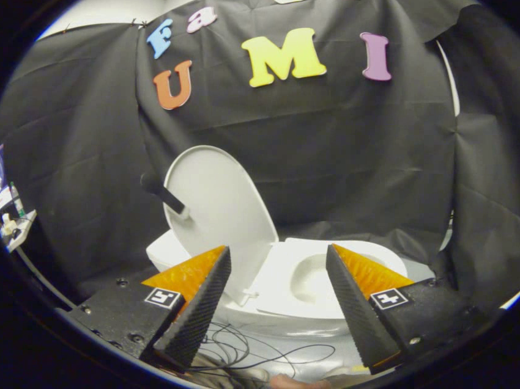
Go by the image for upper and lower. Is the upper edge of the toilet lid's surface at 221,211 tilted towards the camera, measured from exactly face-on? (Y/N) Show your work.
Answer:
Normal (right, down, forward): x=0.87, y=-0.20, z=-0.44
Result: N
